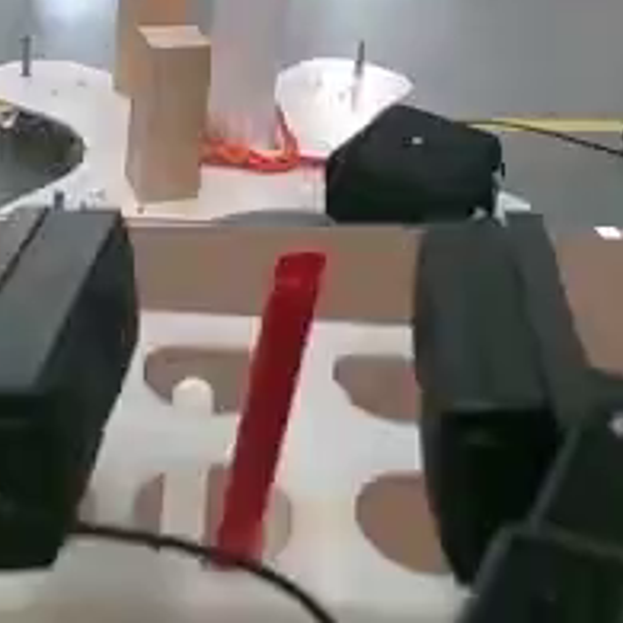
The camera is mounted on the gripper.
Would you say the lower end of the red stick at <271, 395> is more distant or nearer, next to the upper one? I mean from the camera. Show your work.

Ends: lower <233, 554>; upper <305, 250>
Axis, upper to lower (right, down, forward): x=-0.19, y=0.74, z=0.64
Result: More distant

